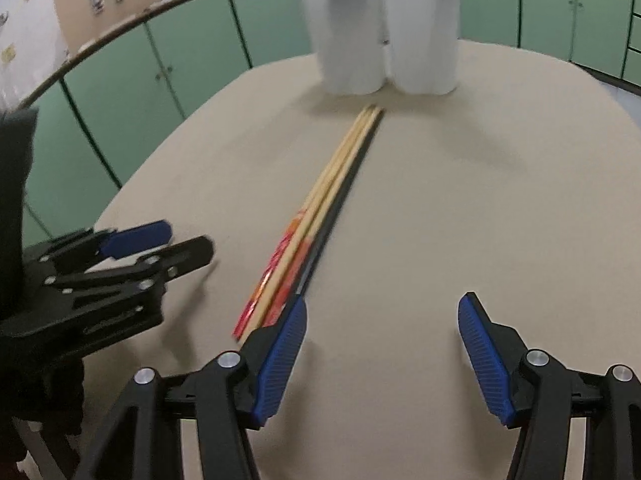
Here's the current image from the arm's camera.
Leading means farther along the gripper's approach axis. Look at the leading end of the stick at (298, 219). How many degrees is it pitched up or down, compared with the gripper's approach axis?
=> 32 degrees up
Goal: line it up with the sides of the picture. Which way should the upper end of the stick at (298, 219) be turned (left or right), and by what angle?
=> turn it 31 degrees left
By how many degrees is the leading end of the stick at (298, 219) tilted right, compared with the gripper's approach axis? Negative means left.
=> 17
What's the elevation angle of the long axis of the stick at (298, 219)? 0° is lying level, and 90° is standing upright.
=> 2 degrees
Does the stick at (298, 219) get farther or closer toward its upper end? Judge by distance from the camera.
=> farther
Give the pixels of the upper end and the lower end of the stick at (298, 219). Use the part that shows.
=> (371, 105) and (233, 337)
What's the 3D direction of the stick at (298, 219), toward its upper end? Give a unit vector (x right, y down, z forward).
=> (0.38, -0.75, 0.55)
